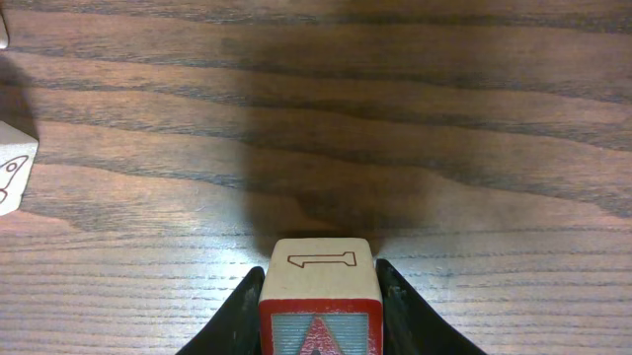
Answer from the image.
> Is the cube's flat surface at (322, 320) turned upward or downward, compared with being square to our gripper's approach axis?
Up.
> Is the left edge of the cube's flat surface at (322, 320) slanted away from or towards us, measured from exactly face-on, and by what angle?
Towards by 2°.
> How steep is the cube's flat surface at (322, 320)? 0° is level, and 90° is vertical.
6°.
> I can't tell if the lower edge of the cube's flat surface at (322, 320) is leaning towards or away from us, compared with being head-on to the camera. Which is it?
Away.
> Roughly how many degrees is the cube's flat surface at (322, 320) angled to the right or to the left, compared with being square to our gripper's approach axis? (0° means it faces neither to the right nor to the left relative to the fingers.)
Right by 1°.
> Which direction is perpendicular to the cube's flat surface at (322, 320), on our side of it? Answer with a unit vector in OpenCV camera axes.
x=0.01, y=0.15, z=-0.99
